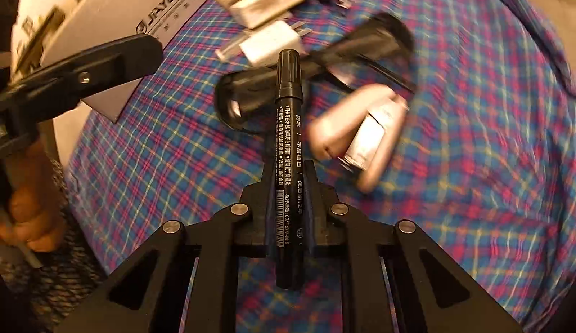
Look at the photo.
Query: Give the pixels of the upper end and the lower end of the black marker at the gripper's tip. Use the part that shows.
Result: (289, 49) and (289, 289)
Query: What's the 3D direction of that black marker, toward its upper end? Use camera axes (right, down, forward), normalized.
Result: (0.00, -0.99, 0.12)
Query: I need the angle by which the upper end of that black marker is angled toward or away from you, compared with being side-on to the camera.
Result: away from me by 8 degrees
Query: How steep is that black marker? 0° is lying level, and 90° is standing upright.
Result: 8 degrees
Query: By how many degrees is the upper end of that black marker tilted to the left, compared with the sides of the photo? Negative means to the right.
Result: 0
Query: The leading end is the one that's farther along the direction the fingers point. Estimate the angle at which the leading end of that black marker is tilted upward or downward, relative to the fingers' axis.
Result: upward by 54 degrees
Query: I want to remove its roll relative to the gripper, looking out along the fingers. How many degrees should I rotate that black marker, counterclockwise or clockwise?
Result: 0 degrees
